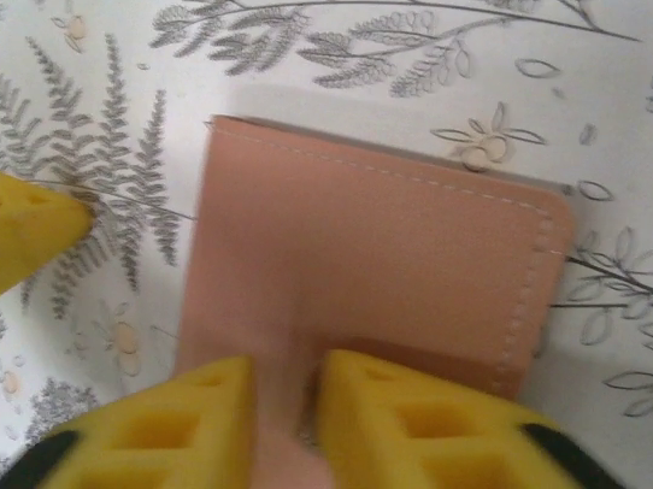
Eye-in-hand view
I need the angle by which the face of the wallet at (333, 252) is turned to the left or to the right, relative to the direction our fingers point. 34° to the left.
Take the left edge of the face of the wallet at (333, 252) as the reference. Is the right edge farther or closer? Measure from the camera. Closer.
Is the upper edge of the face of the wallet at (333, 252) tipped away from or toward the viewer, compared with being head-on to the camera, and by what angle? 8° toward the viewer.
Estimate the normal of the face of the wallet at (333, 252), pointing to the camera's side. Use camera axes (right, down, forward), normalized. (-0.46, 0.10, -0.88)
